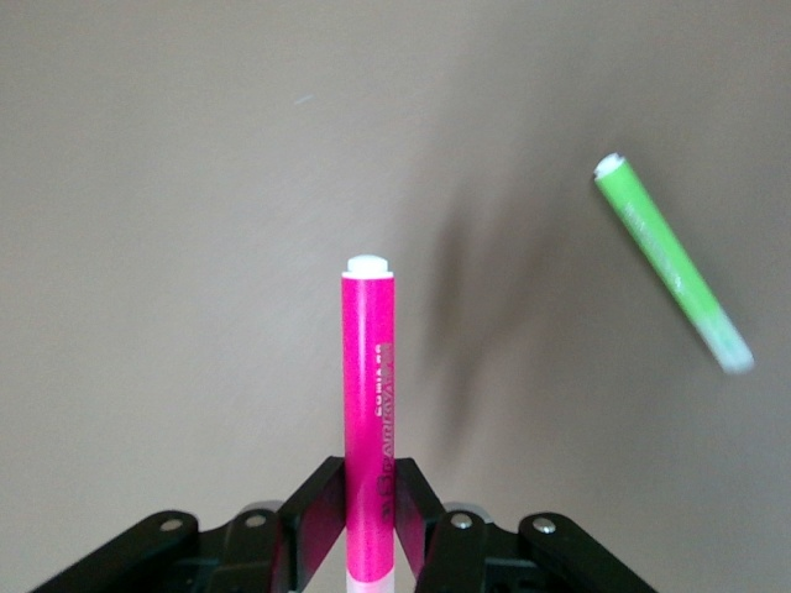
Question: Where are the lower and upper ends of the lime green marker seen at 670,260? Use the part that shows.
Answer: 745,371 and 601,160

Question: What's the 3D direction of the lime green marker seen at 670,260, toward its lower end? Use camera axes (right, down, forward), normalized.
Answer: [0.61, 0.79, 0.10]

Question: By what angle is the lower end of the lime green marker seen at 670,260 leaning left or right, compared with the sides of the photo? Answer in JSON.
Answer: {"direction": "right", "degrees": 34}

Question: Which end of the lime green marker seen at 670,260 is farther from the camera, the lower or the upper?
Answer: lower

